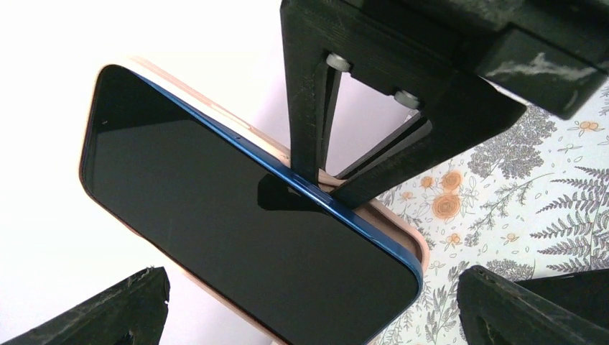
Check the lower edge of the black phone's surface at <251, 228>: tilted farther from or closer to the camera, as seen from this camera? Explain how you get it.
Normal (right, down, forward): (-0.30, 0.34, -0.89)
Result: farther
